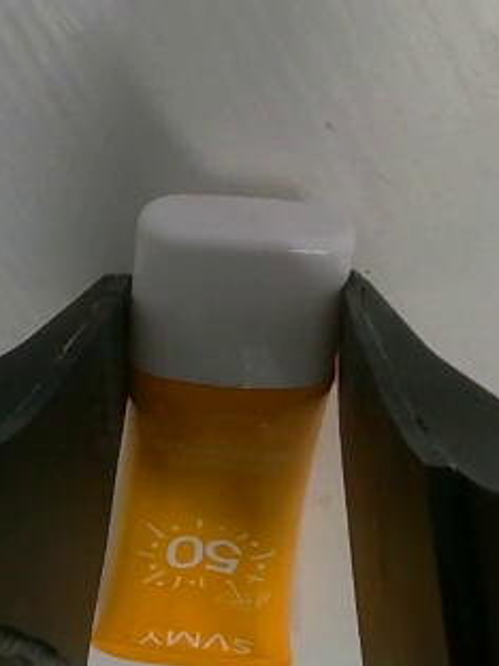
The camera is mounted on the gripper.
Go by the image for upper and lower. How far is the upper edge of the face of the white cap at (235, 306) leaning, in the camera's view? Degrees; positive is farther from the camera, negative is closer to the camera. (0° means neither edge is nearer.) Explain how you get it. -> Normal (right, down, forward): [0.00, 0.33, -0.94]
Result: -17
